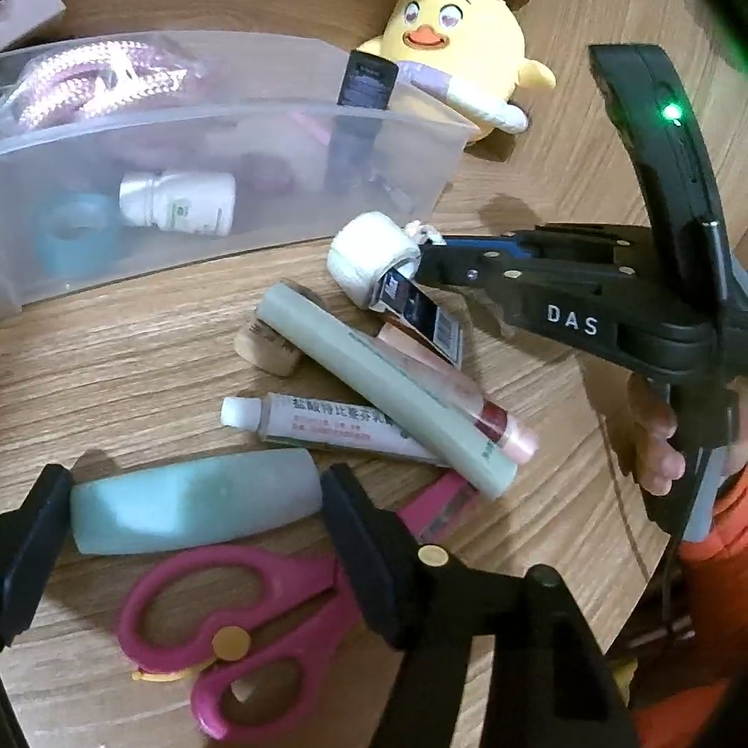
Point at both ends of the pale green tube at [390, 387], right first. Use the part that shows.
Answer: [508, 485] and [264, 295]
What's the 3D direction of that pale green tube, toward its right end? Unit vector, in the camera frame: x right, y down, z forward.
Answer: x=0.81, y=0.59, z=-0.01
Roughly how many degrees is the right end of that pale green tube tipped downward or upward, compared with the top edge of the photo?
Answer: down by 38 degrees
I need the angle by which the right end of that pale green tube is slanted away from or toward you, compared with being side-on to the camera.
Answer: away by 3 degrees
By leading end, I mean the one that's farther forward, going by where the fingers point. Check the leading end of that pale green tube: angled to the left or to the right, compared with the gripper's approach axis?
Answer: left
